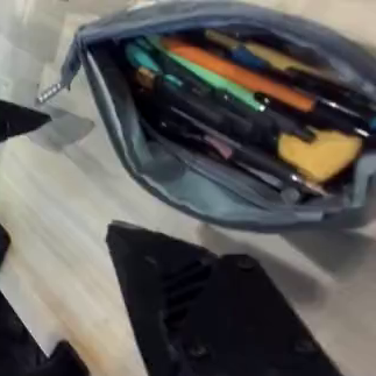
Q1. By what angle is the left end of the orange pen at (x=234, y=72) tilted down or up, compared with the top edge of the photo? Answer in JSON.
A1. {"direction": "up", "degrees": 24}

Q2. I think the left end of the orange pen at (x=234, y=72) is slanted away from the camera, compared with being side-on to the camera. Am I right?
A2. yes

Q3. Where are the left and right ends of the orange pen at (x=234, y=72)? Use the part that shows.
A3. (x=161, y=40) and (x=315, y=107)

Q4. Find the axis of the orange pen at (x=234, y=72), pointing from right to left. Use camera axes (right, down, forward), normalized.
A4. (-0.73, -0.55, 0.40)

